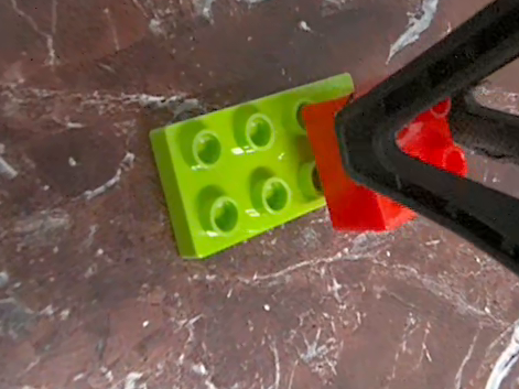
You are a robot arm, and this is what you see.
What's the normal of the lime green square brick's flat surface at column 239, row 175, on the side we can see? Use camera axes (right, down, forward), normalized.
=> [0.46, -0.03, -0.89]
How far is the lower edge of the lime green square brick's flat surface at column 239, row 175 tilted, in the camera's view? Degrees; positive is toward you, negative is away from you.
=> 3
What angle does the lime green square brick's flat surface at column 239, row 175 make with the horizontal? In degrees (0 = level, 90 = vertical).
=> 7 degrees
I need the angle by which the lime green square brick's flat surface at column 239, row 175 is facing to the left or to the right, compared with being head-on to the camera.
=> 26 degrees right
